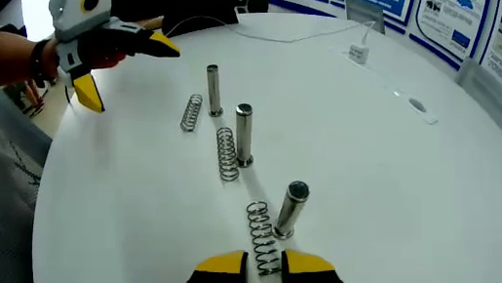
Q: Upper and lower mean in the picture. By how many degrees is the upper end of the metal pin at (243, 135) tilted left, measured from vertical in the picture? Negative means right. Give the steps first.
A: Ends: upper (244, 103); lower (244, 167)
Result: 0
